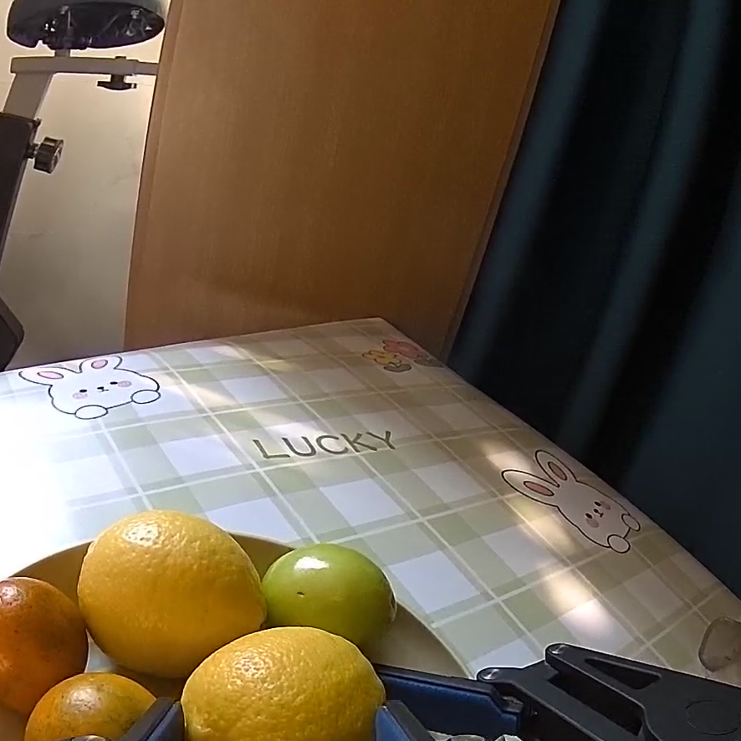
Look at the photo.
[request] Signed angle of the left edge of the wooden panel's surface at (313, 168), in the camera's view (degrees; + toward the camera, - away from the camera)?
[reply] 5
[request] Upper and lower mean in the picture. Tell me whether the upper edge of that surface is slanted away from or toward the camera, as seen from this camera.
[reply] Toward
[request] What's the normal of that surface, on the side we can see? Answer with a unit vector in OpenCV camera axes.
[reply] (0.15, 0.46, -0.87)
